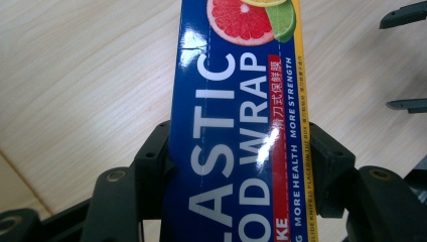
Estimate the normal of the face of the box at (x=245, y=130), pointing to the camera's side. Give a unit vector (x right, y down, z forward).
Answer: [0.03, -0.26, -0.96]
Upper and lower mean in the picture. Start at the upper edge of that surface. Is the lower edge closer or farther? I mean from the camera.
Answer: Closer.
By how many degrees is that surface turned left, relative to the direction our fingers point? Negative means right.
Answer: -2
